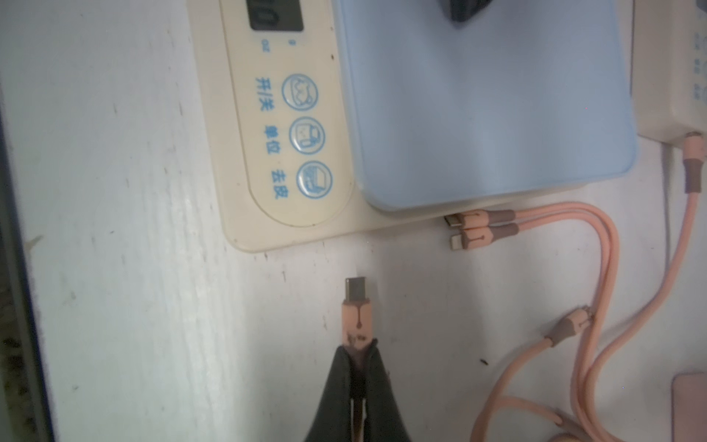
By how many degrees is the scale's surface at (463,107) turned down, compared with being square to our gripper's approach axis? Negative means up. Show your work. Normal (right, down, forward): (0.24, 0.01, -0.97)
Fingers: (0.02, -0.45, 0.89)
Result: -26
